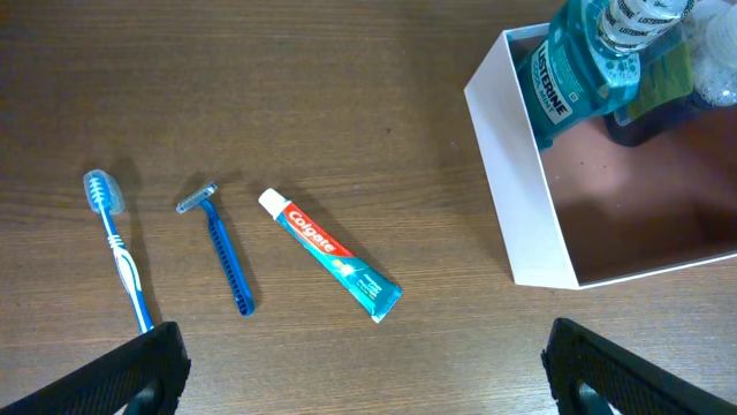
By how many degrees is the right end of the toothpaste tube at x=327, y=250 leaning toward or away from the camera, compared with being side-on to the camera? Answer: Away by 1°
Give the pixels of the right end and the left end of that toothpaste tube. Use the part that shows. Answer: x=391, y=307 and x=263, y=192
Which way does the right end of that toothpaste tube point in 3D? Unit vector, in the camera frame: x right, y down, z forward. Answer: x=0.74, y=0.67, z=0.02
